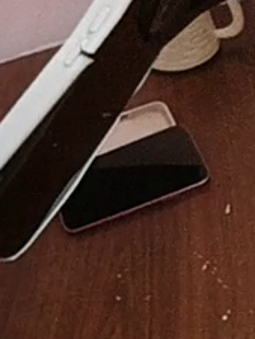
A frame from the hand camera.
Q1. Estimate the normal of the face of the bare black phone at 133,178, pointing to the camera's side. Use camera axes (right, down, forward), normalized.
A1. x=-0.25, y=-0.69, z=-0.68

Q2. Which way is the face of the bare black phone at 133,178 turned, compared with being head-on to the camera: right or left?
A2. Left.

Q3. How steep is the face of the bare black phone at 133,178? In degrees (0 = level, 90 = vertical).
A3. 3 degrees.

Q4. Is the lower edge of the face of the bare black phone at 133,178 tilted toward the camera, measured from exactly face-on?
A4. Yes.

